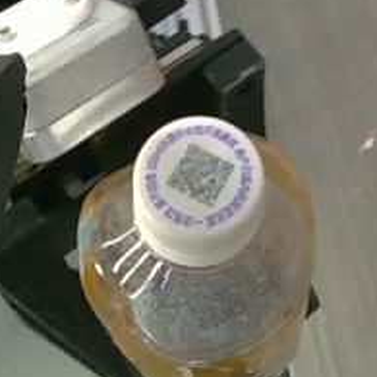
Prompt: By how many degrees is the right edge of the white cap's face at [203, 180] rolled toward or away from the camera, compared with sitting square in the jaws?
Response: 1° toward the camera

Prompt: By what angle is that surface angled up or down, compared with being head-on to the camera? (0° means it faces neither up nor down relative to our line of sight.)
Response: 17° up

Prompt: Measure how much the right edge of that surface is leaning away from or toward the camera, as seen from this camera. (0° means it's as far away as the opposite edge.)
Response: 3° toward the camera

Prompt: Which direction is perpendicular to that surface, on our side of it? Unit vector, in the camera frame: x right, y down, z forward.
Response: [-0.06, -0.29, -0.96]

